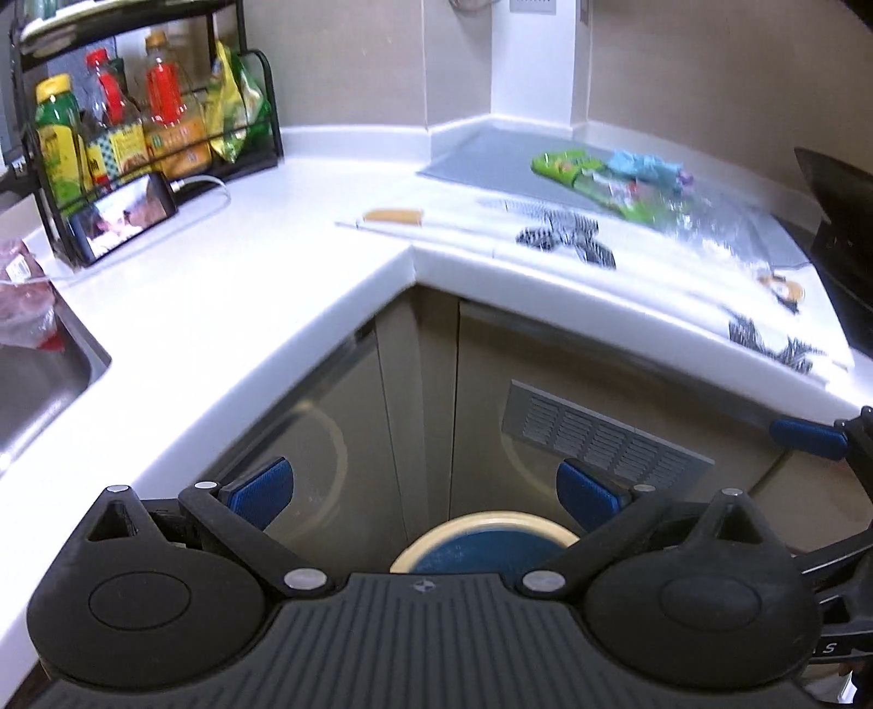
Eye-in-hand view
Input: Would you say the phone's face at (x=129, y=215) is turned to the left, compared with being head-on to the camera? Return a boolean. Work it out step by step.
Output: Normal (right, down, forward): [0.81, 0.02, -0.58]
Result: False
